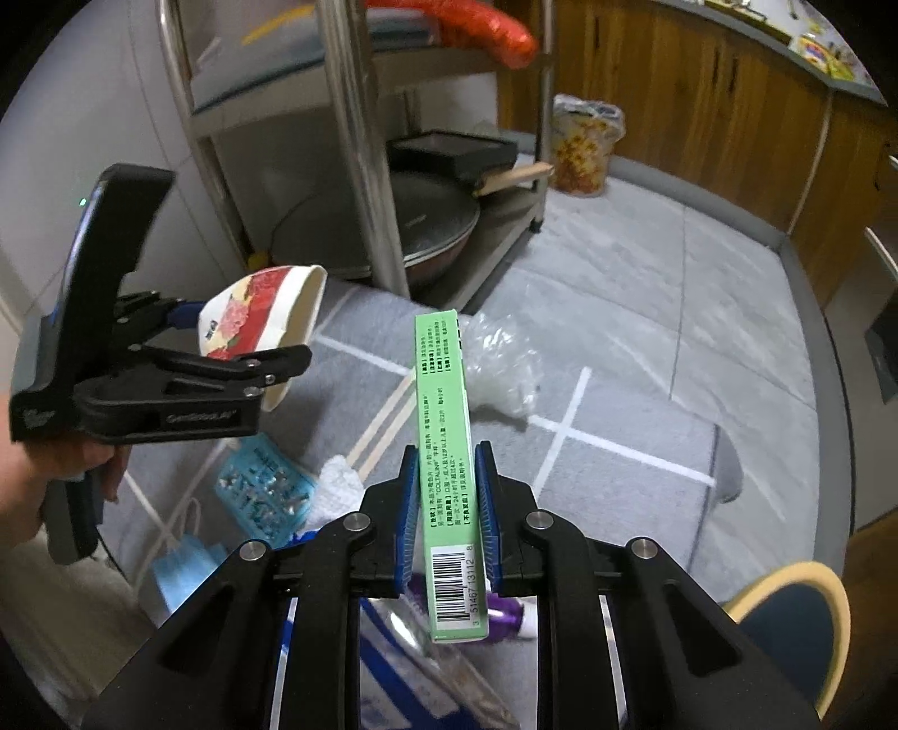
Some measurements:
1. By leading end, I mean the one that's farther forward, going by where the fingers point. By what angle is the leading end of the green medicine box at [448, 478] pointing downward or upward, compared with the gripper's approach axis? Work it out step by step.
Ends: upper [433, 311]; lower [463, 642]
Axis, lower to upper (right, down, forward): [-0.08, -0.80, 0.59]
Fingers: [0.00, -0.24, 0.97]
Result: up by 40°
